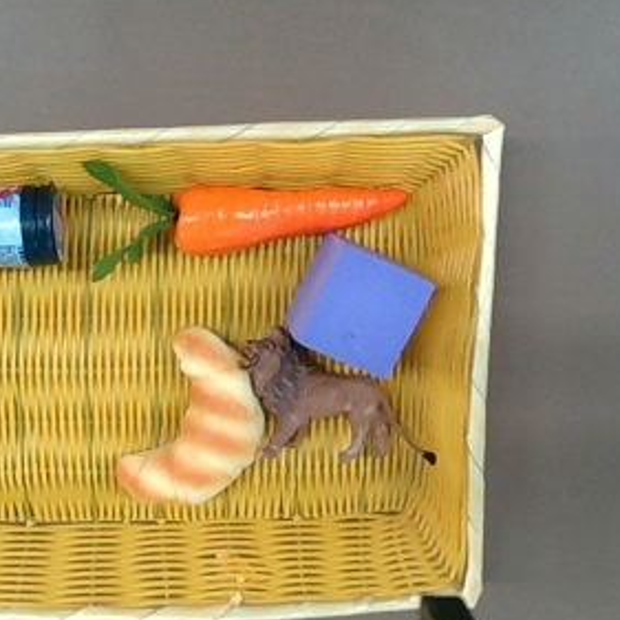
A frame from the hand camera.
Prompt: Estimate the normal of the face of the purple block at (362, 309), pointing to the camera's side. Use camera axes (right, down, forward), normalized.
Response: [0.11, 0.20, -0.97]

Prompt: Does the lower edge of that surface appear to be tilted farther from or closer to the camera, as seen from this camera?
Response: farther

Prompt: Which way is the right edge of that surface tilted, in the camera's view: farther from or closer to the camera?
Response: farther

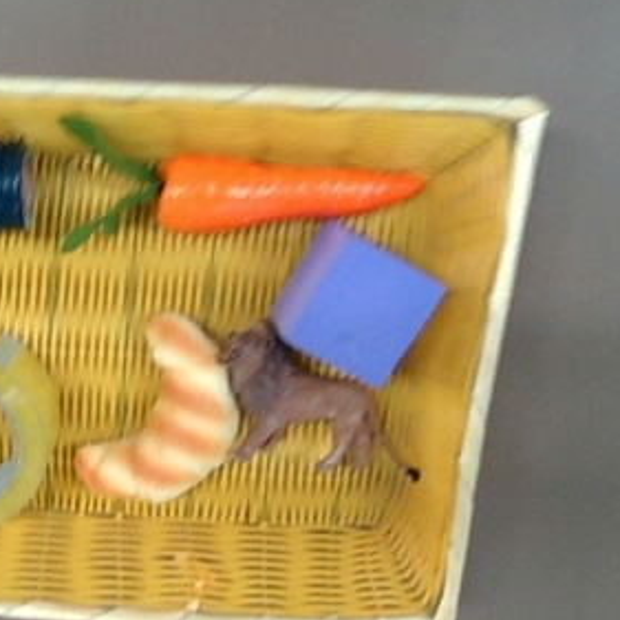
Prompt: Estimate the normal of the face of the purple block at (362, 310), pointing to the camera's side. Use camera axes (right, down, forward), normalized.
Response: [0.13, 0.24, -0.96]

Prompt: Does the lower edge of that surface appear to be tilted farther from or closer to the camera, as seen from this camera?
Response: farther

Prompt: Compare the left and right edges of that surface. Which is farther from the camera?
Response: right

